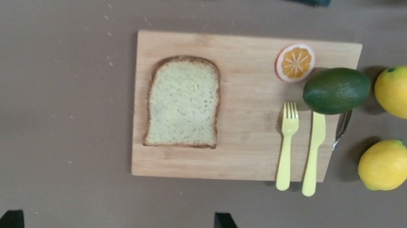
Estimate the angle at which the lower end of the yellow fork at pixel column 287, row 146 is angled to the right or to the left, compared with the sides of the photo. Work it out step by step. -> Ends: lower column 281, row 190; upper column 292, row 102
Result: to the left by 7°
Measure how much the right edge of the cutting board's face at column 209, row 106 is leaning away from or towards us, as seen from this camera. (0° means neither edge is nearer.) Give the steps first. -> Normal (right, down, forward): [0.18, 0.38, -0.91]
Result: away from us by 12°
